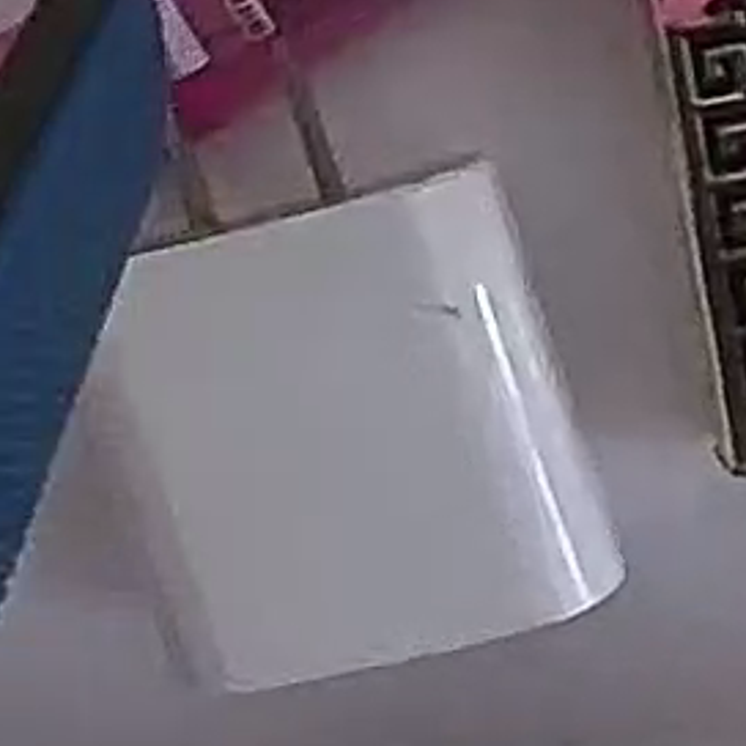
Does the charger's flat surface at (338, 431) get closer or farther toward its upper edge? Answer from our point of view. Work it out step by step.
Normal (right, down, forward): [-0.08, 0.20, -0.98]
Result: Closer

